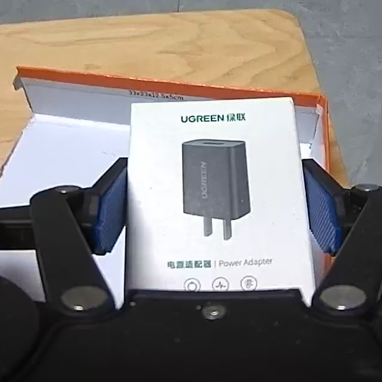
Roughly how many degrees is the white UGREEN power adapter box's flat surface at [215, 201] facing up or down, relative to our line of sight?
21° up

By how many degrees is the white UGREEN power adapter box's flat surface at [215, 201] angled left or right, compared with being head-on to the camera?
1° left

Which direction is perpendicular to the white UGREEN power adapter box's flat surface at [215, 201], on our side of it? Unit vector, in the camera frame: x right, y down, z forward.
(-0.06, -0.38, -0.92)

